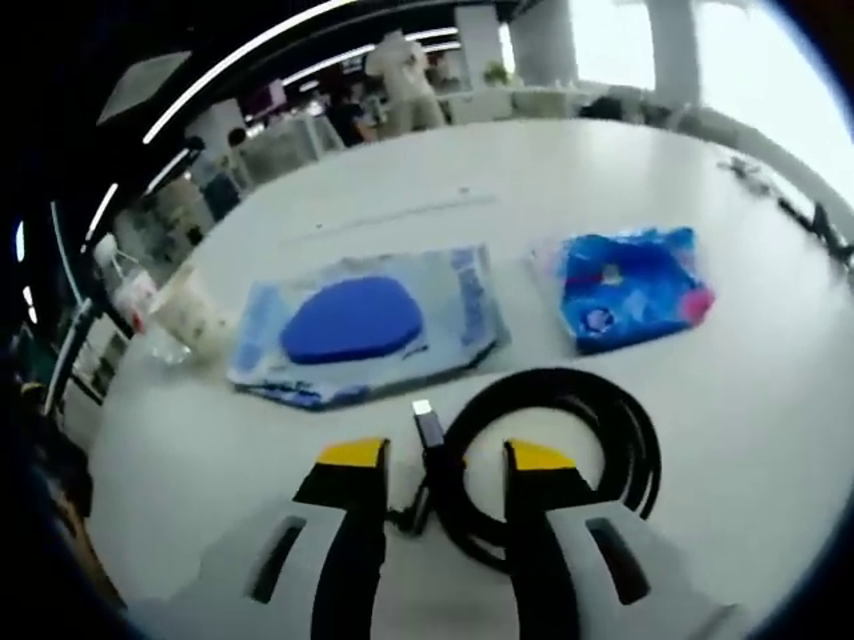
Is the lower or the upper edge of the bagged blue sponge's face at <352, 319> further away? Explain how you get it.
Normal (right, down, forward): (-0.22, -0.62, -0.76)
Result: upper
